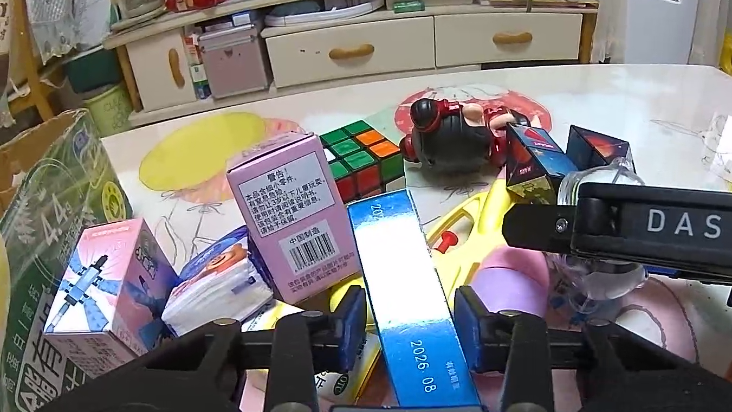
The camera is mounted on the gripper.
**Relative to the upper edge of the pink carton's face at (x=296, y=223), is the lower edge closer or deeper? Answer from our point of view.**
Deeper

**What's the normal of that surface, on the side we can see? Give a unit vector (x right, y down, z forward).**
[0.33, 0.25, -0.91]

